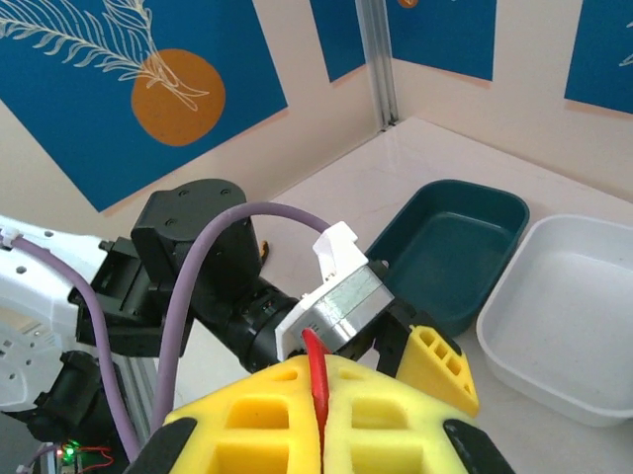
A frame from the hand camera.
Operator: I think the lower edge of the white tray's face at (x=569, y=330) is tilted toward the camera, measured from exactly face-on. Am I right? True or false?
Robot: true
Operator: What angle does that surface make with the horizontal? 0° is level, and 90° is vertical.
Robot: 1 degree
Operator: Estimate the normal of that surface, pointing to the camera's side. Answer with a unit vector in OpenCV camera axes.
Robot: [-0.27, -0.69, -0.68]
